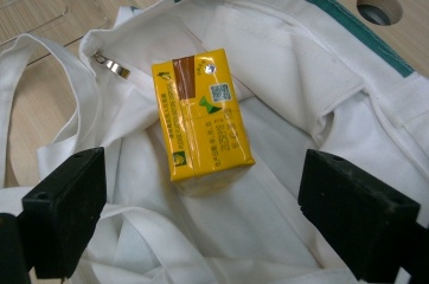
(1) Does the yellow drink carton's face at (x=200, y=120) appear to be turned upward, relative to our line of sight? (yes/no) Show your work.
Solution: Normal (right, down, forward): x=0.06, y=-0.25, z=-0.97
Result: Yes
